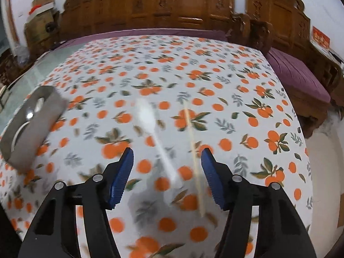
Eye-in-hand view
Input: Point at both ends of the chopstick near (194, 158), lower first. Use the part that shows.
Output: (202, 217) and (184, 100)
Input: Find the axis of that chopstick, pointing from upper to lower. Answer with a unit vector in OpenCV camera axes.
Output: x=0.07, y=0.81, z=-0.58
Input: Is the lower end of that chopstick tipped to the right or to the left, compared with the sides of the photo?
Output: Right.
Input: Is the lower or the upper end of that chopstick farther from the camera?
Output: Upper.
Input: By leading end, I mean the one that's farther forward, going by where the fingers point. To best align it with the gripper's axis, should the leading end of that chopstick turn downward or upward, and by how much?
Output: Turn it 34 degrees down.
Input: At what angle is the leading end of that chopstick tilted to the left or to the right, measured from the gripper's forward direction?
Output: 3 degrees left.
